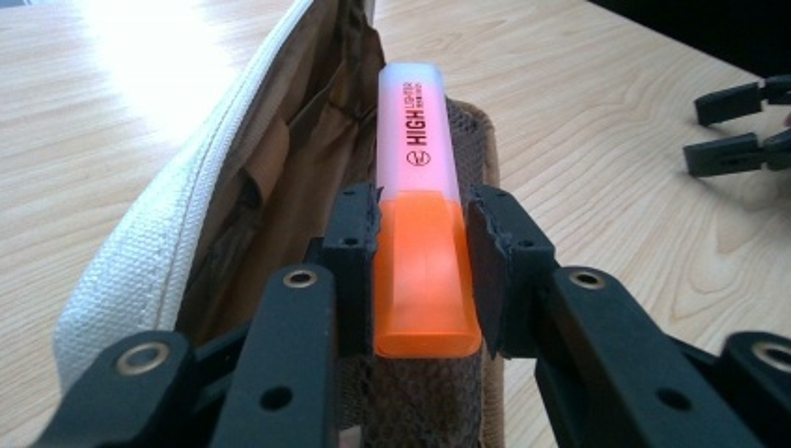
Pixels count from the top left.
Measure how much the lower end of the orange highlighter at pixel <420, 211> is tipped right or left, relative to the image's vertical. 3 degrees right
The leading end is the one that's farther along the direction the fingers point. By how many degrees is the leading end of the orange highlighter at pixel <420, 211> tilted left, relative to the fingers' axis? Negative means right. 0
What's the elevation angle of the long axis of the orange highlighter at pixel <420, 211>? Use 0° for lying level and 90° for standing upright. 3 degrees
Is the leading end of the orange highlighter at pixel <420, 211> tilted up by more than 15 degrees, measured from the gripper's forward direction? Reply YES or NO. YES
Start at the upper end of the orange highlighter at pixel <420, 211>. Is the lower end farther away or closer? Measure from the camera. Closer
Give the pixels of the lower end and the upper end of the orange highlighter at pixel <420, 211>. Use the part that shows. <428, 358> and <412, 62>
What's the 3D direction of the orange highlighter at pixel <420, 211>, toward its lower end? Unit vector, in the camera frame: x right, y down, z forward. x=0.00, y=0.80, z=-0.60
